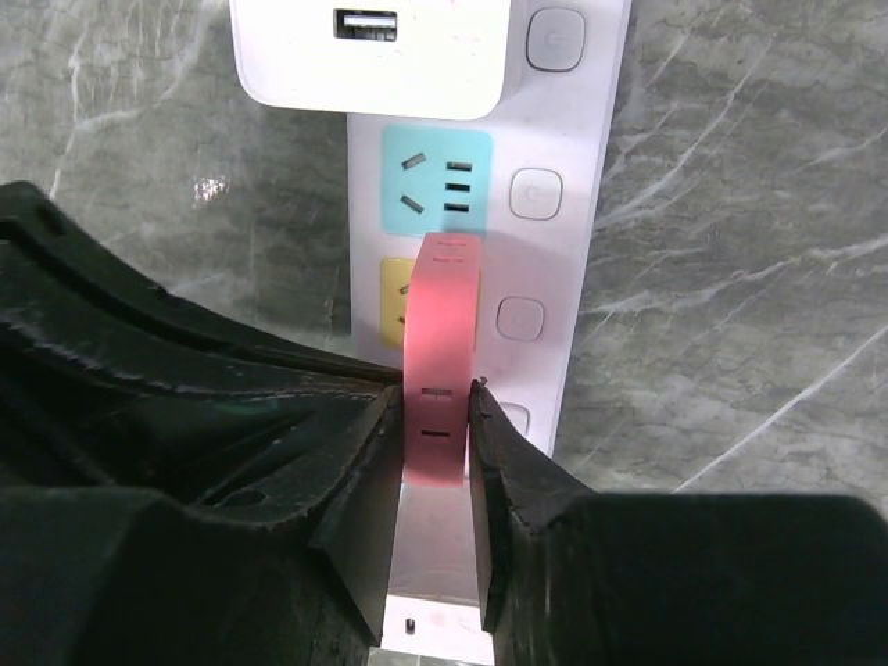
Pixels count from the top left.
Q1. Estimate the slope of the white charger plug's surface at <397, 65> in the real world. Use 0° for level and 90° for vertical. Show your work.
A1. Normal (right, down, forward): x=-0.15, y=0.42, z=-0.90
Up: x=-0.17, y=0.43, z=-0.88
Result: 2°

